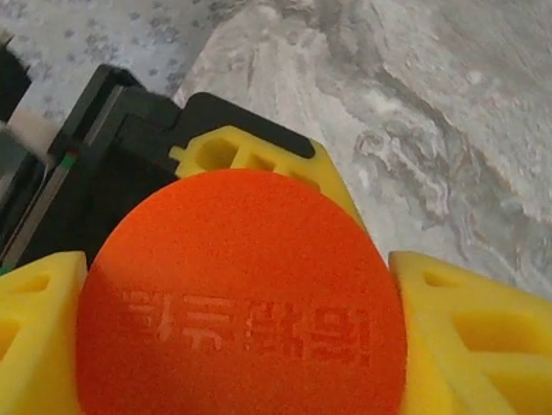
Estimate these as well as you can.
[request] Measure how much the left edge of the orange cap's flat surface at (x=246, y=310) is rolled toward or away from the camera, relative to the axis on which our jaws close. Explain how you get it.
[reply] Normal (right, down, forward): (0.03, -0.25, -0.97)
Line between the fingertips: (1.00, -0.03, 0.07)
Result: away by 2°
